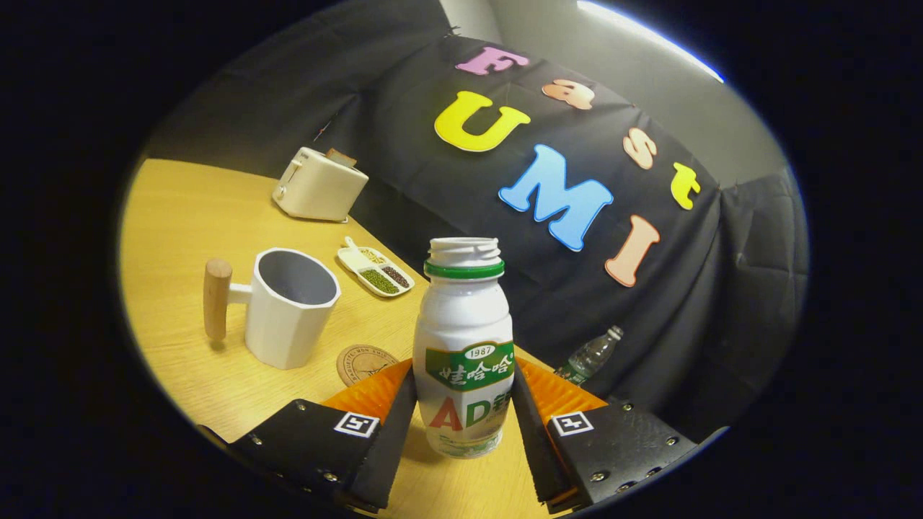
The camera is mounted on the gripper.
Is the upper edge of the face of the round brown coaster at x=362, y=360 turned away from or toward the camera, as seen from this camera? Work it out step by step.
Normal (right, down, forward): [0.51, -0.85, -0.14]
Result: away from the camera
